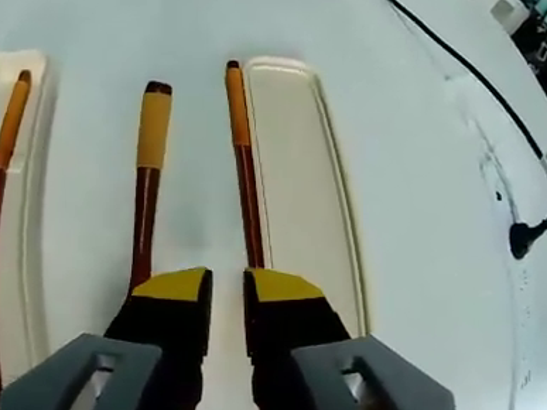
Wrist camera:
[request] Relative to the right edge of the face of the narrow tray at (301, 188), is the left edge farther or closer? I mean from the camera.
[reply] closer
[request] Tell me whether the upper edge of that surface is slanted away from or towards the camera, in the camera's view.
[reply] away
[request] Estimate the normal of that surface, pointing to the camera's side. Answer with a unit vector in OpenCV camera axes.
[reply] (0.33, -0.29, -0.90)
